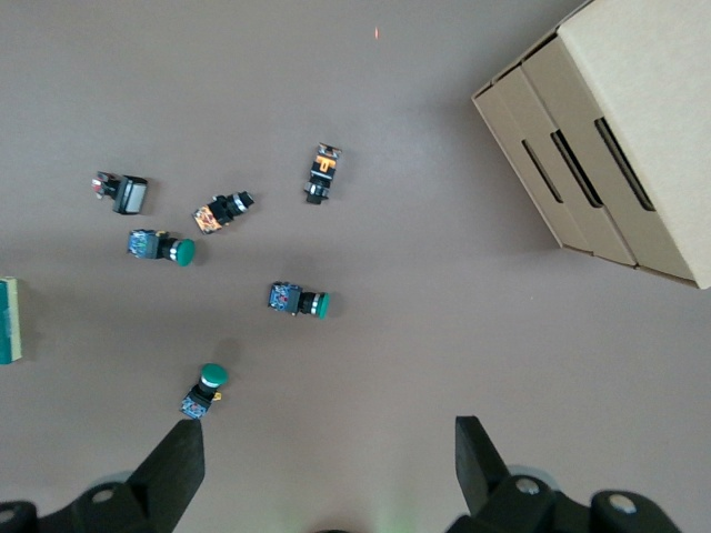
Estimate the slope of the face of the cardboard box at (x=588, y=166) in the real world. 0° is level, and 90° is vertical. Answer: 90 degrees
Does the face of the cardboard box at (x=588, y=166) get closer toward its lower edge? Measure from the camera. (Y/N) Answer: N
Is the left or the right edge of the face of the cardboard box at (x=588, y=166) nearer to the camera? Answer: right
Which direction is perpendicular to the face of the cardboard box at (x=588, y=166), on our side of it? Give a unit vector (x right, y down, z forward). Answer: [-0.82, 0.56, 0.11]
